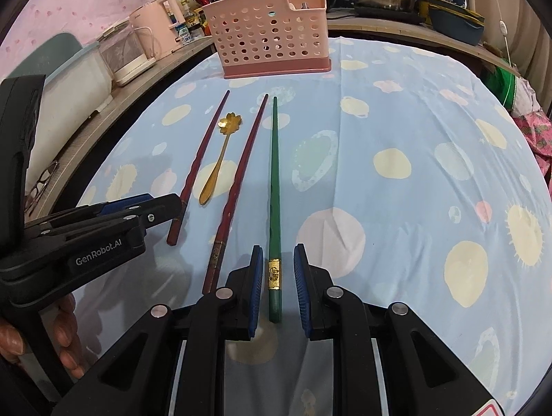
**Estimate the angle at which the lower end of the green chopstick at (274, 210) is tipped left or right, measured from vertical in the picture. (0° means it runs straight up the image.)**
0°

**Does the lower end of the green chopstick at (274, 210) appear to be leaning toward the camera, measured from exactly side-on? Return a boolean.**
true

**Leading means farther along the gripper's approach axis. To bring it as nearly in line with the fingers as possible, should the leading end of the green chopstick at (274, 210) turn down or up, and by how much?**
turn it down by 39°

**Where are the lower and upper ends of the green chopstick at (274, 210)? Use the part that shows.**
(275, 323) and (275, 96)

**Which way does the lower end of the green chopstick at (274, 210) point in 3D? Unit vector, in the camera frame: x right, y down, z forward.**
[0.00, 0.83, -0.55]

